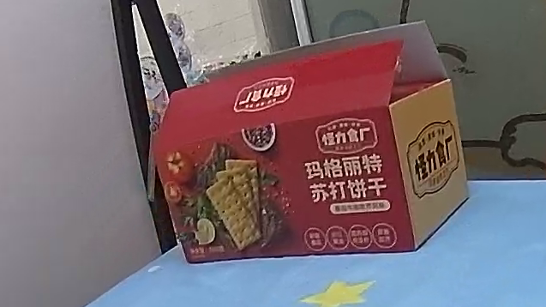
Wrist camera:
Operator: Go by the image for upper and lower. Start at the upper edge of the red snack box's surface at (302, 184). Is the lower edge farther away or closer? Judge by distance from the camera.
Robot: Farther away.
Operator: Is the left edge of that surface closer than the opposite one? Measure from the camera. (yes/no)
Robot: No.
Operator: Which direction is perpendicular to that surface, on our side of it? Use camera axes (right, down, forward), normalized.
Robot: x=-0.55, y=0.25, z=-0.79
